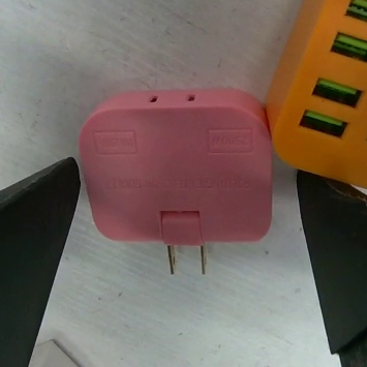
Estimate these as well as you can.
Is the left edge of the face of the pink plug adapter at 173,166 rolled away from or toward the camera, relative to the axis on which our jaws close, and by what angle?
Away from the camera by 5°.

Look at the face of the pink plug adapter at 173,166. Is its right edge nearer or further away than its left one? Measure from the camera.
Nearer.

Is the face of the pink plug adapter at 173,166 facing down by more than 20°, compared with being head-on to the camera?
Yes.

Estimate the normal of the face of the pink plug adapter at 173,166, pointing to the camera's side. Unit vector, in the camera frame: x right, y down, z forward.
x=-0.14, y=0.51, z=-0.85

